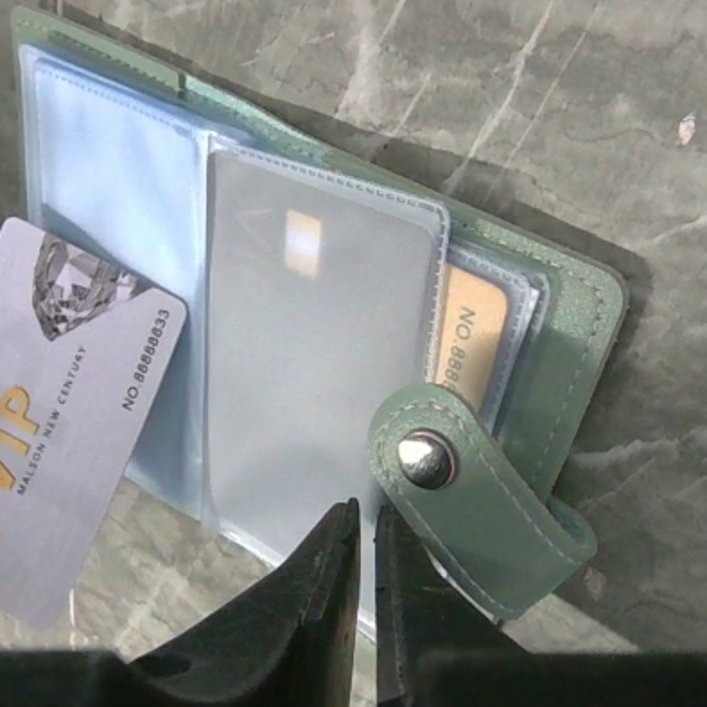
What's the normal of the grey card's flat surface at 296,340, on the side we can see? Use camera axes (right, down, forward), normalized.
x=-0.62, y=0.28, z=-0.73
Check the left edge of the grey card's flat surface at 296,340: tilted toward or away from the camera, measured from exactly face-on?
Away.
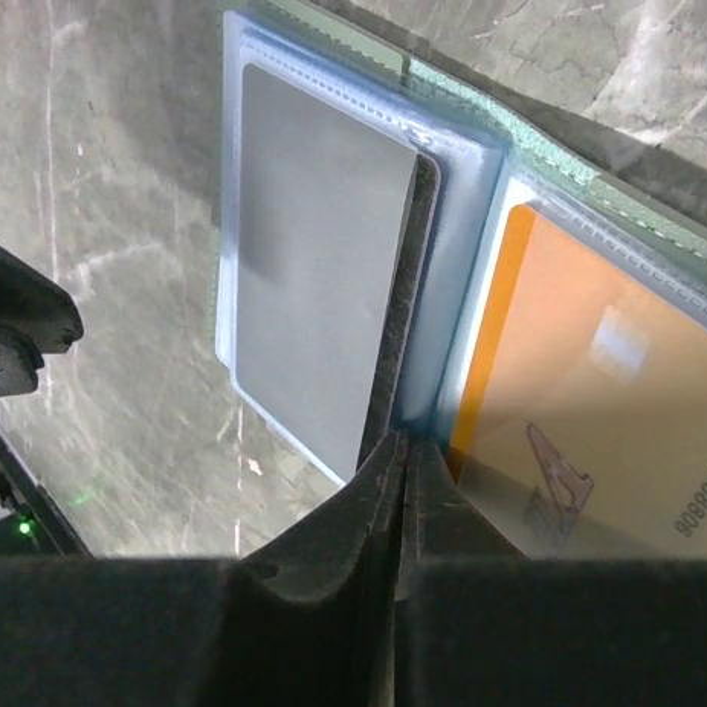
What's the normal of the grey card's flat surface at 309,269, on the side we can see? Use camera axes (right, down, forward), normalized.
x=-0.74, y=0.32, z=-0.59
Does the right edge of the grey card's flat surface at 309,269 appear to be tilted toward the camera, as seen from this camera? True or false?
True.
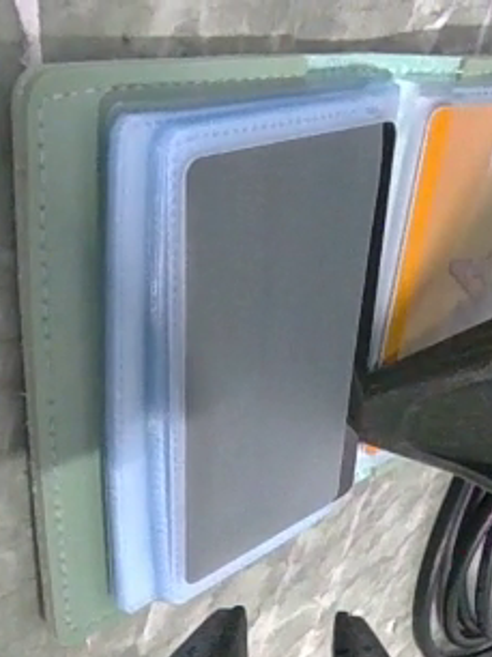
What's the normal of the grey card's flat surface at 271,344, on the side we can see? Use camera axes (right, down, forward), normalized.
x=0.70, y=0.33, z=-0.63
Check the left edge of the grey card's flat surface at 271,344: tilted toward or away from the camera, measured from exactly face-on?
Toward.
